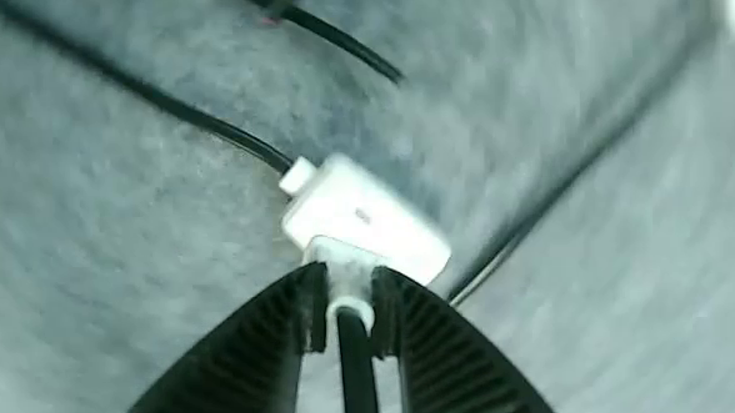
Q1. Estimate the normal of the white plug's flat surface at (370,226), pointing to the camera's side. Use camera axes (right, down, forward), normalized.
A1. [0.03, 0.25, -0.97]

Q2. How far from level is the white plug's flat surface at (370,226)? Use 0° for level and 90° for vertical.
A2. 3 degrees

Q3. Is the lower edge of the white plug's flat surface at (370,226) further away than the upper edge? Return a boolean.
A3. True

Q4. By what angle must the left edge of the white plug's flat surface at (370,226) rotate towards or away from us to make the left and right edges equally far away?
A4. Turn it 2 degrees away from us

